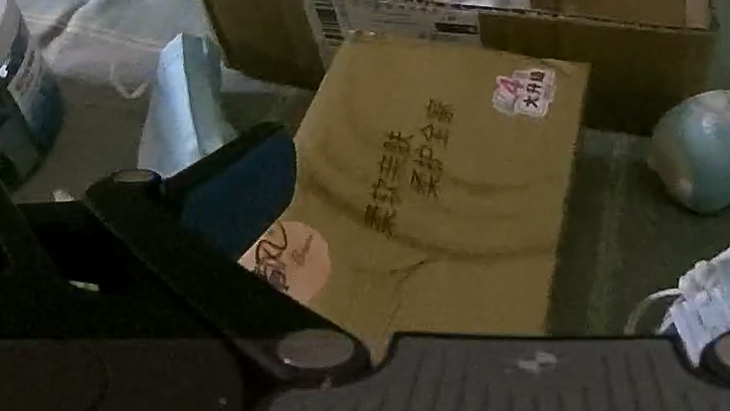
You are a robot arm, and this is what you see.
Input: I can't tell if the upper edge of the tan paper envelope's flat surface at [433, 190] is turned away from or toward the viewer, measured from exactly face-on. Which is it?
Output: Away
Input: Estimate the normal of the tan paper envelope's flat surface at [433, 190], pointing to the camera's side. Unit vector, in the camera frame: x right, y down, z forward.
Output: [-0.13, -0.56, -0.82]
